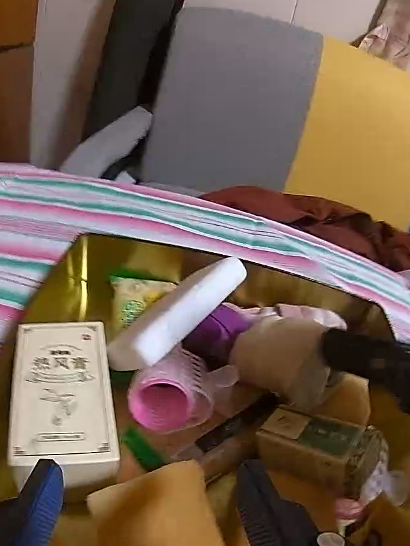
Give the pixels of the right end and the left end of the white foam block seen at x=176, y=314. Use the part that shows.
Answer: x=240, y=260 and x=112, y=369
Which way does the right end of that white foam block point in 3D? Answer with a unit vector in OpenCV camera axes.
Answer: (0.64, -0.53, 0.56)
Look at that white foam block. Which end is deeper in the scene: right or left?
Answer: Right
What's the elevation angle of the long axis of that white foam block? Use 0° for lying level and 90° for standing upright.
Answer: 14 deg
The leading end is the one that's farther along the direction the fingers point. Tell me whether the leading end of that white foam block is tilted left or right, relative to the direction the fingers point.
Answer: Right
